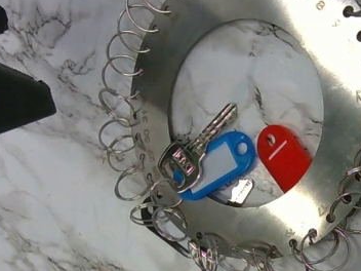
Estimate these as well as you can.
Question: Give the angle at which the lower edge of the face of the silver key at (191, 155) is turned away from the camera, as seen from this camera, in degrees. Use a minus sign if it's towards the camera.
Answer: -8

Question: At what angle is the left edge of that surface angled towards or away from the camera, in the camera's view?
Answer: Away by 35°

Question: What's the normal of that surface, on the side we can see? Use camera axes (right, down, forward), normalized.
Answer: [-0.59, -0.15, -0.80]

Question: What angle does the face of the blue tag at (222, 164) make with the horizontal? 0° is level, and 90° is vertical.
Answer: 9°

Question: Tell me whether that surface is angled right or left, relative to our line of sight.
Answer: Left

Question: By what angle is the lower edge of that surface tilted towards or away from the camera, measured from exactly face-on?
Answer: Towards by 4°

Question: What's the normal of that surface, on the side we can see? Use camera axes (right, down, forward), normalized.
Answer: [-0.61, -0.12, -0.79]

